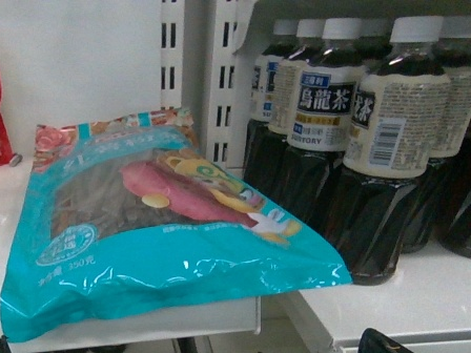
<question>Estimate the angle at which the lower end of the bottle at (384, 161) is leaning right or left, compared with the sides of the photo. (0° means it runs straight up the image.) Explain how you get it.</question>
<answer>Ends: lower (354, 282); upper (421, 17)
Result: 14 degrees left</answer>
